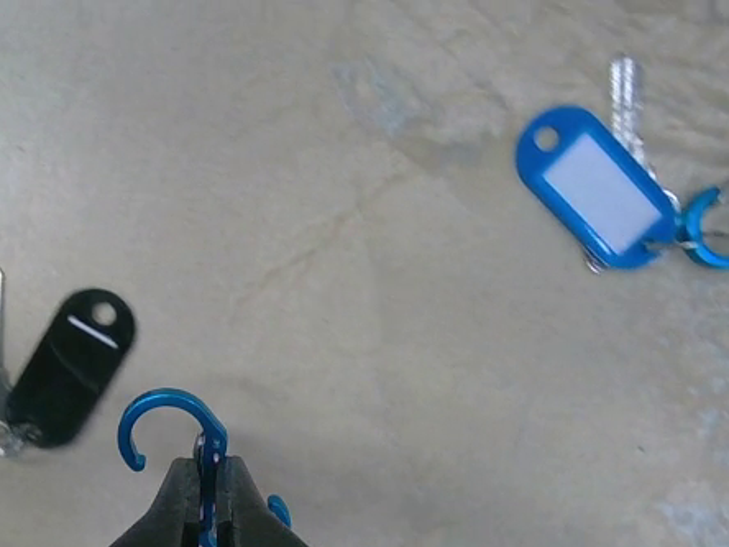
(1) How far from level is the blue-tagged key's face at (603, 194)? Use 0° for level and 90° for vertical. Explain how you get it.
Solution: Normal (right, down, forward): [0.16, 0.04, -0.99]
Up: [0.21, 0.04, -0.98]
Result: 3 deg.
